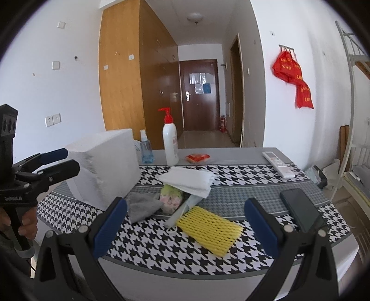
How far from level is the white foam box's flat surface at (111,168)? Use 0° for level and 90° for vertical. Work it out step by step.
Normal (right, down, forward): x=0.97, y=0.03, z=-0.24
Up: x=-0.07, y=-0.92, z=-0.37
Result: 90°.
